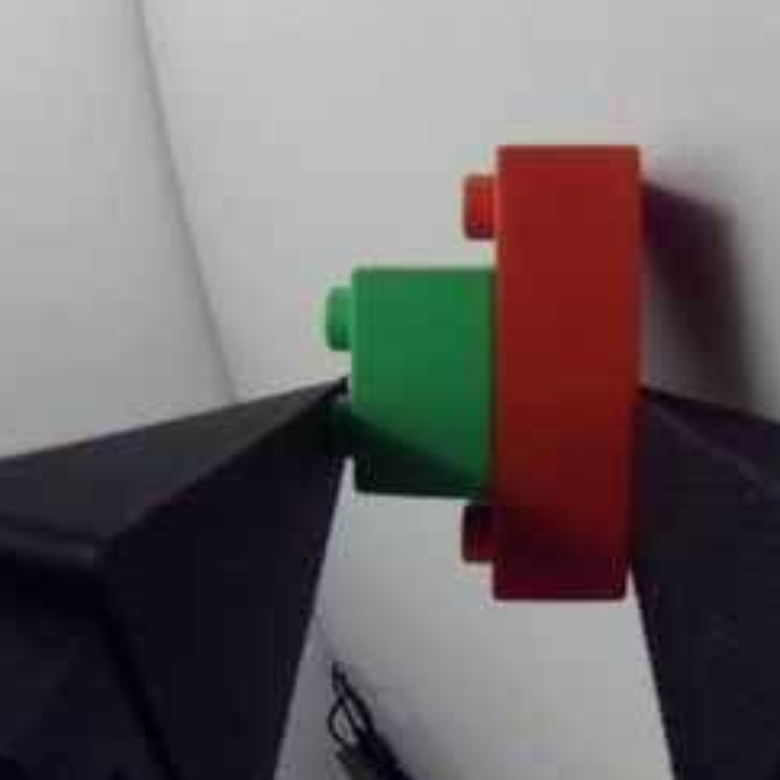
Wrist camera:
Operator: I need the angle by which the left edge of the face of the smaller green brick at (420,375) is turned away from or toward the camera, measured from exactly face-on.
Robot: 7° away from the camera
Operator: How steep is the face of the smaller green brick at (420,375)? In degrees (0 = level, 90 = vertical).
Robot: 62°
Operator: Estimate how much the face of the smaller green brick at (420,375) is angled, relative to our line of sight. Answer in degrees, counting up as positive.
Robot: -3
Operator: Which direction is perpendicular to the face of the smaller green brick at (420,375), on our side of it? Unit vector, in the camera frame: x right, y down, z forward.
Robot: [-0.16, 0.07, -0.98]
